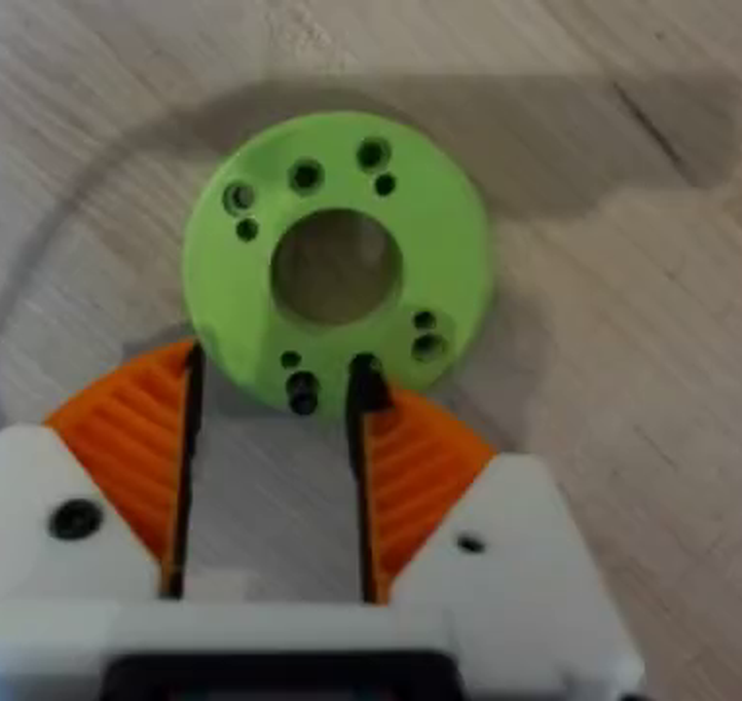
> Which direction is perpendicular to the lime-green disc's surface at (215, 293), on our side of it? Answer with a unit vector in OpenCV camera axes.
x=0.09, y=0.26, z=-0.96
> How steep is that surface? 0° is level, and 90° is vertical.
0°
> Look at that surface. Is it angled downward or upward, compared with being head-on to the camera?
down
